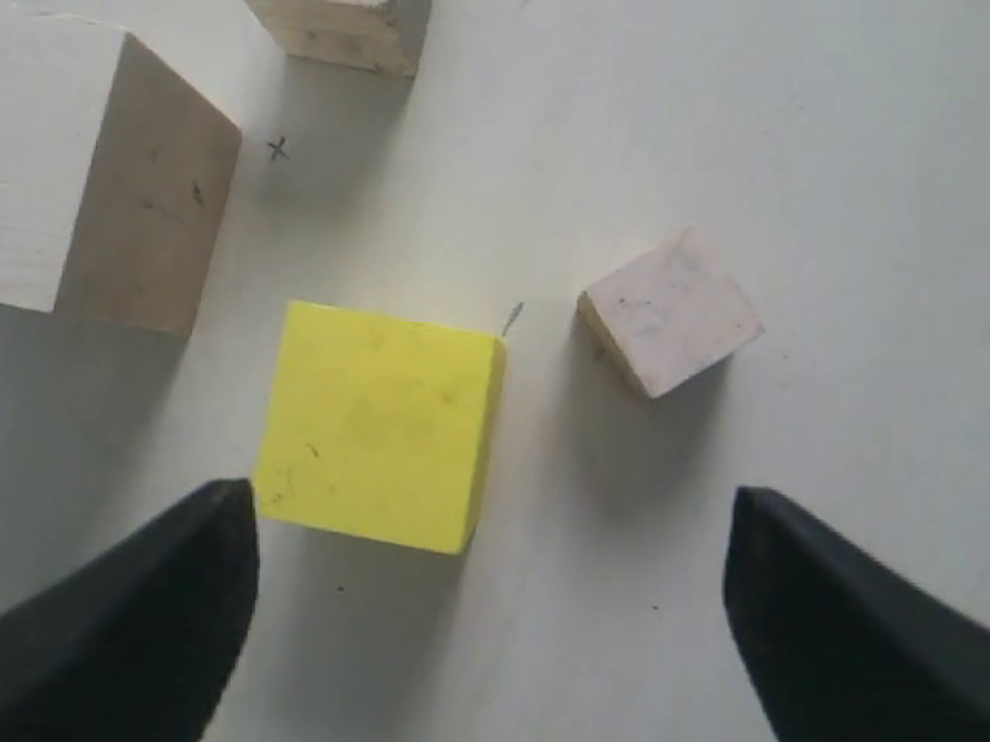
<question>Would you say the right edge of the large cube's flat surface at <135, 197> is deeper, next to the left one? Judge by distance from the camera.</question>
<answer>Yep.</answer>
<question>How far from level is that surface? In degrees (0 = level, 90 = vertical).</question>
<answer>90 deg.</answer>
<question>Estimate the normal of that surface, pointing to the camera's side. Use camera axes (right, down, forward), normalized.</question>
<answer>[0.97, 0.22, -0.06]</answer>
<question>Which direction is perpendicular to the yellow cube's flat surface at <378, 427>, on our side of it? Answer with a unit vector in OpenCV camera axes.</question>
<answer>[-0.05, -0.05, -1.00]</answer>
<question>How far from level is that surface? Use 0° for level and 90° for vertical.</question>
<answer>0 deg.</answer>
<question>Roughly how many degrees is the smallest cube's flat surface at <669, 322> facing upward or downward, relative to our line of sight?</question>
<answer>7 deg up.</answer>
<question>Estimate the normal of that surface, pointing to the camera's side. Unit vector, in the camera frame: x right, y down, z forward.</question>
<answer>[-0.04, -0.06, -1.00]</answer>
